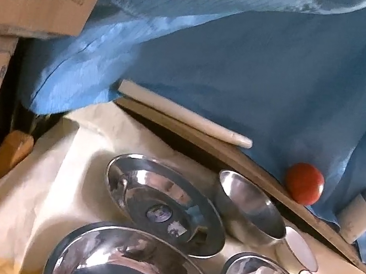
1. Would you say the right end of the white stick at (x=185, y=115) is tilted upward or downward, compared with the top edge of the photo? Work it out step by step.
Ends: right (x=250, y=149); left (x=118, y=87)
Result: down
